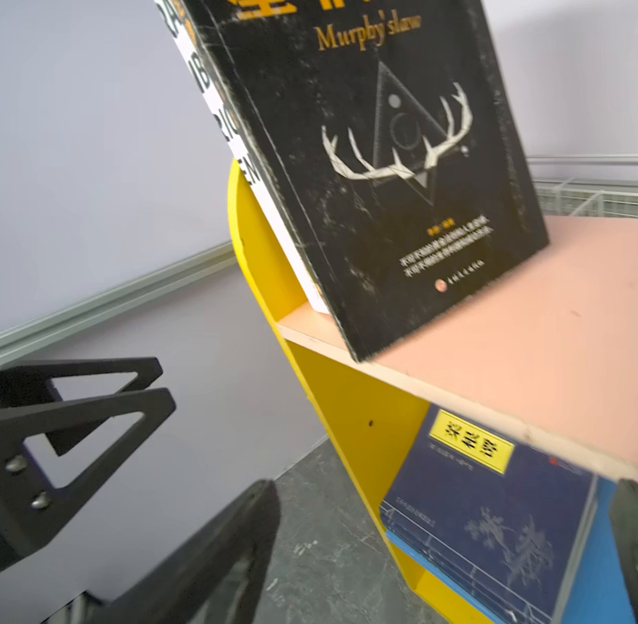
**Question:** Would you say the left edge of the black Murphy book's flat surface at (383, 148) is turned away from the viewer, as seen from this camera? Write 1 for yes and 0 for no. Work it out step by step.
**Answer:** Normal (right, down, forward): [0.17, 0.13, -0.98]
Result: 0

